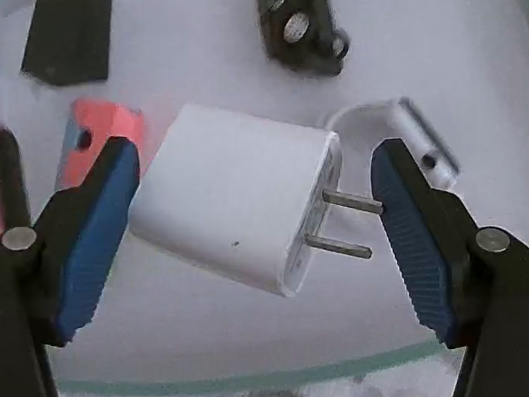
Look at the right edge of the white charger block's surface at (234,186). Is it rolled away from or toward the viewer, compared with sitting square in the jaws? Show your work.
Normal (right, down, forward): x=-0.22, y=-0.15, z=-0.96
Line between the fingertips: x=1.00, y=0.00, z=0.03
Result: Toward the viewer.
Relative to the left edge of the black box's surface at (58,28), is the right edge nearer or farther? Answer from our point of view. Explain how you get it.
Normal (right, down, forward): x=-0.28, y=-0.06, z=-0.96
Result: Nearer.
